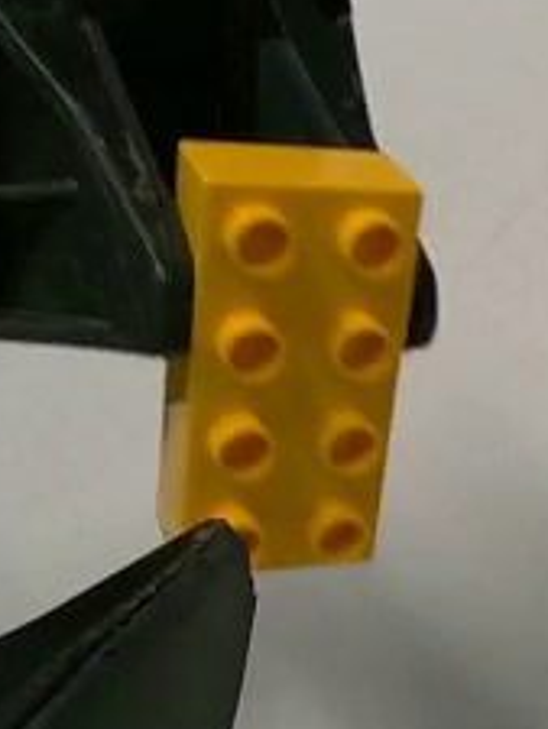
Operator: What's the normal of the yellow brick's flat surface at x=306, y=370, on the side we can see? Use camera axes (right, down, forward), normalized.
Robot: (0.17, 0.38, -0.91)
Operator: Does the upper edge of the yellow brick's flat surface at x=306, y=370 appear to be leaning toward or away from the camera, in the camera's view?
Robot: Toward the camera.
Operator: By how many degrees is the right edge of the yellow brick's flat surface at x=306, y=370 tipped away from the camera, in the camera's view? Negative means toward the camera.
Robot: 12
